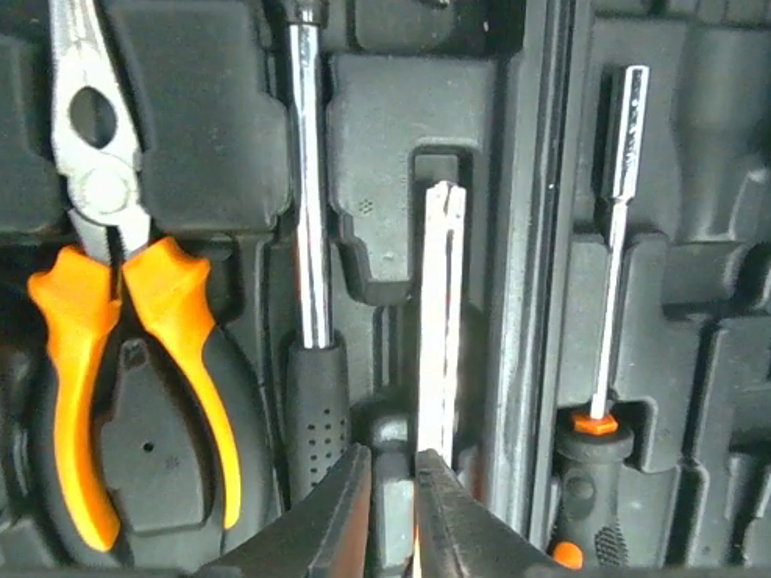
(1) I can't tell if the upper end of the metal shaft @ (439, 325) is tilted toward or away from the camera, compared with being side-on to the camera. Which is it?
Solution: Toward
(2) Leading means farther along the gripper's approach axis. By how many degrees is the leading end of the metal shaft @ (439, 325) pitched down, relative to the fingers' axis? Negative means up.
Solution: -54
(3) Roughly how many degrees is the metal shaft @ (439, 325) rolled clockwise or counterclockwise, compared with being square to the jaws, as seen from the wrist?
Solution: 2 deg clockwise
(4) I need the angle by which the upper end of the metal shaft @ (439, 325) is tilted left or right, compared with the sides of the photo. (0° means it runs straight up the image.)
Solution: 3 deg right
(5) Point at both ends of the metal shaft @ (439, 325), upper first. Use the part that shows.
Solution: (446, 181) and (433, 463)
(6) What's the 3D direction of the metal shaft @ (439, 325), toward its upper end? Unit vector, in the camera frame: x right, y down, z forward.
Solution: (0.03, -1.00, -0.09)
